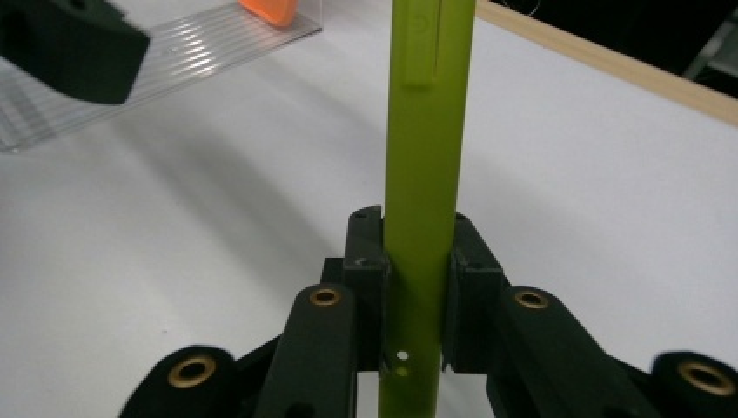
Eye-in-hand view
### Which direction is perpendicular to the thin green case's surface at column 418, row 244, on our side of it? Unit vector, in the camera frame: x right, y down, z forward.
[-0.05, 0.26, -0.97]

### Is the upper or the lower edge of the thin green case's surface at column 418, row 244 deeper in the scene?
lower

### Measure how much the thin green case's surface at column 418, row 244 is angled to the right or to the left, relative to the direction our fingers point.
3° left

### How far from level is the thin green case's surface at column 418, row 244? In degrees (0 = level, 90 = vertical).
54°

